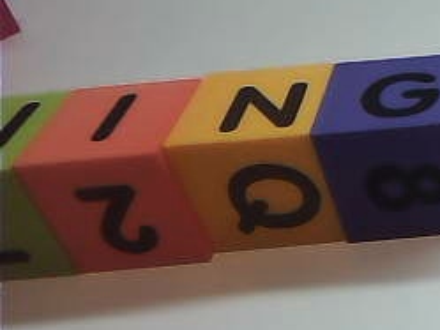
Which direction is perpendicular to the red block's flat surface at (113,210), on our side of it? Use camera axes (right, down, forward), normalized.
(-0.22, 0.58, -0.79)
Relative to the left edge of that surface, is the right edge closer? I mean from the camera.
Yes.
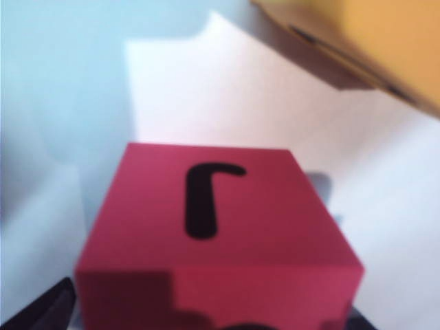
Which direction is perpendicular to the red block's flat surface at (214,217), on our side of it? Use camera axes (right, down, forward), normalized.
(0.11, -0.87, -0.48)
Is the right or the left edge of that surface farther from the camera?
Right.
